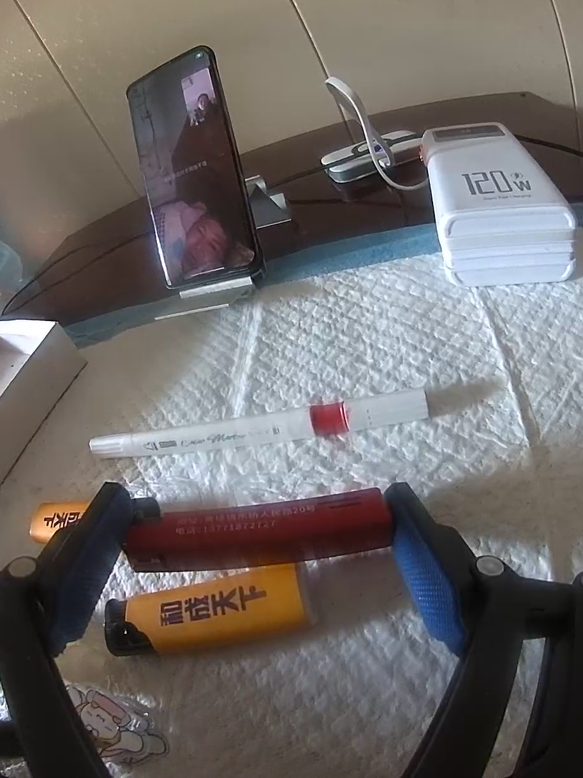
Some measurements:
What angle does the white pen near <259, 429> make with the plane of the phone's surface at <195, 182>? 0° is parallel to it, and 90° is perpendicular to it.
7 deg
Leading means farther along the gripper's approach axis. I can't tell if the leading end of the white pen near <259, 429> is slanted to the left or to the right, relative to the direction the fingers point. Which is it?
Left
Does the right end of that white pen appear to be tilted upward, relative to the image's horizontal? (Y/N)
Y
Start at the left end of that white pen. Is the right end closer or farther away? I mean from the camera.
Closer
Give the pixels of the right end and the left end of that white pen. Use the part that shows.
<427, 401> and <89, 449>
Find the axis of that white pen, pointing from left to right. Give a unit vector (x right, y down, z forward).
(0.93, -0.17, -0.31)
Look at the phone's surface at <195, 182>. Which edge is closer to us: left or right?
Right
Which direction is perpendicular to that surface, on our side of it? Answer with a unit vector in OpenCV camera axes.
(-0.35, 0.38, -0.86)
